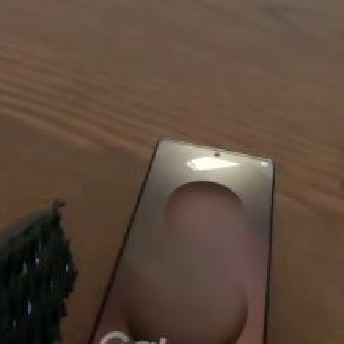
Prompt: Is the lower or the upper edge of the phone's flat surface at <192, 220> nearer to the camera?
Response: Lower.

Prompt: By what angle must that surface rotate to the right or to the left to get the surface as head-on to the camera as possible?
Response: Turn it 9° left.

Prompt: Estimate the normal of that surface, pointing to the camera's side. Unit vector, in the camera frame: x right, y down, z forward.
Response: [0.10, -0.62, -0.77]

